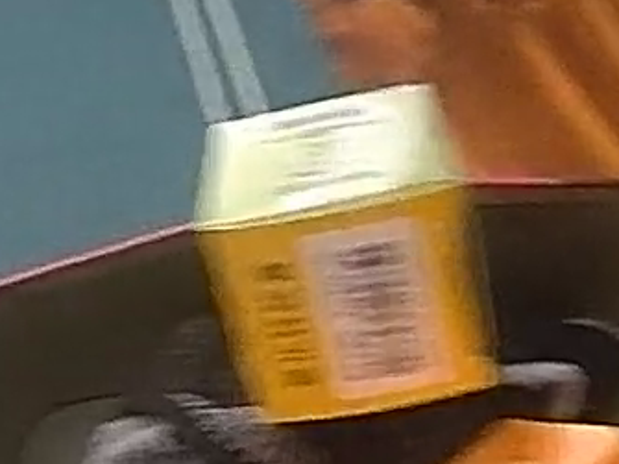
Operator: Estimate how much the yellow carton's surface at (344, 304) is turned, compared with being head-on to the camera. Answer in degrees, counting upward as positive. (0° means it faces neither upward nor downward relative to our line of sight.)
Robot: -30
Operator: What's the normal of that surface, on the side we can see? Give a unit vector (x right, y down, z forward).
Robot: x=-0.03, y=0.45, z=-0.89
